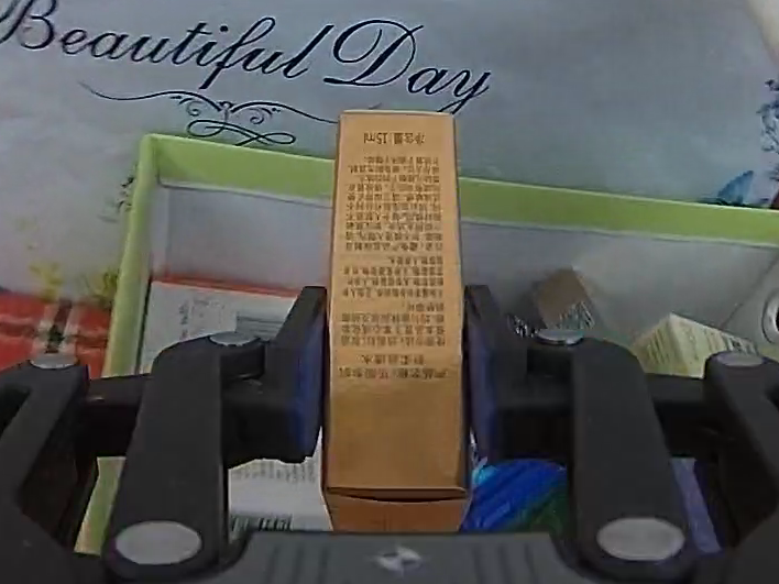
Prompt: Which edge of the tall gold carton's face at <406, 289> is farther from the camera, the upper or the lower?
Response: the upper edge

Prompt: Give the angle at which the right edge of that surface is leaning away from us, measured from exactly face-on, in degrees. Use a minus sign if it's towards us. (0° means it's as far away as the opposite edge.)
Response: 2

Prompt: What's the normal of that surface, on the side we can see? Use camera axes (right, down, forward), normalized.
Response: x=0.01, y=-0.44, z=-0.90

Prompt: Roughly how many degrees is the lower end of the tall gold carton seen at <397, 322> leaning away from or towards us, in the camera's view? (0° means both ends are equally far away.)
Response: towards us by 25°

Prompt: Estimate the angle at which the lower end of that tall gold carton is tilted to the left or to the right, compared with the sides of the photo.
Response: 0°

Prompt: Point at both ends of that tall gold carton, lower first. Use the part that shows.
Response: <396, 532> and <398, 111>

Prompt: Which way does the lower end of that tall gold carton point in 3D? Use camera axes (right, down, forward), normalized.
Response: x=-0.01, y=0.90, z=-0.43

